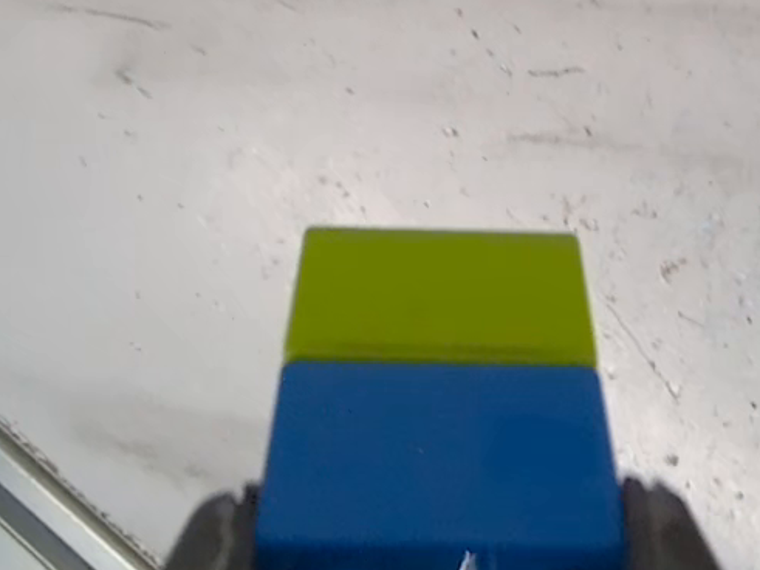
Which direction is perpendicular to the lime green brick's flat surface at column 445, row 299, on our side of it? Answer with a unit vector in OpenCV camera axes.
x=-0.03, y=-0.75, z=-0.66
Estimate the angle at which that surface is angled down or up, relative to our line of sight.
Up by 48°.
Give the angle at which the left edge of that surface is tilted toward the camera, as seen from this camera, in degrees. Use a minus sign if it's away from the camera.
0
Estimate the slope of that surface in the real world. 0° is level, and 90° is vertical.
65°.
